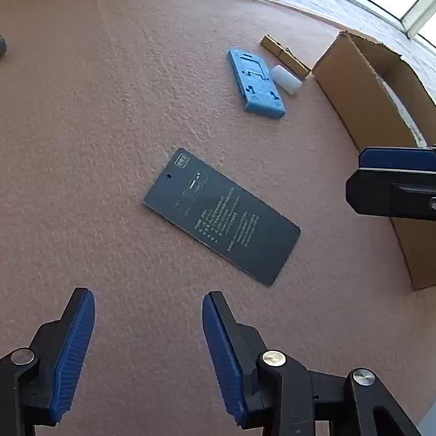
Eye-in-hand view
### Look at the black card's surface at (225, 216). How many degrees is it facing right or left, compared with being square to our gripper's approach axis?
16 deg right.

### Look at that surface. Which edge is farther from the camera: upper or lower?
Upper.

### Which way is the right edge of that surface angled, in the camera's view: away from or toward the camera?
Away.

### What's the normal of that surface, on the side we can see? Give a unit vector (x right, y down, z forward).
[0.42, -0.36, -0.83]

